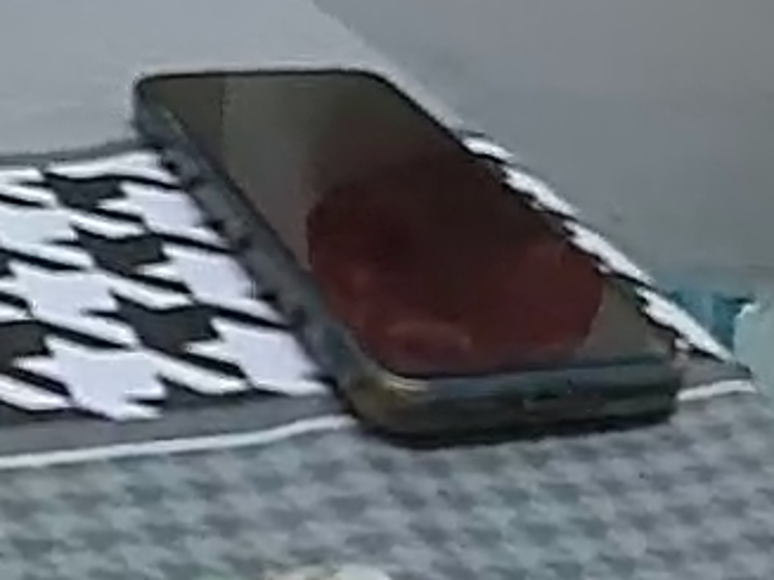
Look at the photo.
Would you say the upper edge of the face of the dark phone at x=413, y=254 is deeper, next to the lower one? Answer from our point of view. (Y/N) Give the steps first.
Normal (right, down, forward): x=0.14, y=-0.87, z=-0.47
Result: Y

